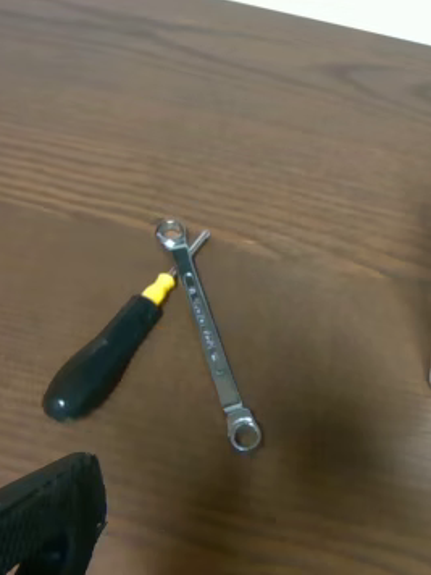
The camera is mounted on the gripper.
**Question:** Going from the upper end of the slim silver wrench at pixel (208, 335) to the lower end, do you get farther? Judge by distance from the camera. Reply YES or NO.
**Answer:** NO

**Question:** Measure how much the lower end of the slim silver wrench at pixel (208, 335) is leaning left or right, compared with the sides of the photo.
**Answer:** right by 19 deg

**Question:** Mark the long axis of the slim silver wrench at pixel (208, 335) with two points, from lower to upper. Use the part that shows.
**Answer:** (248, 451) and (169, 218)

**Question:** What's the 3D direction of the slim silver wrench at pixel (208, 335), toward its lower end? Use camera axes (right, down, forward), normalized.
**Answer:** (0.27, 0.75, -0.61)

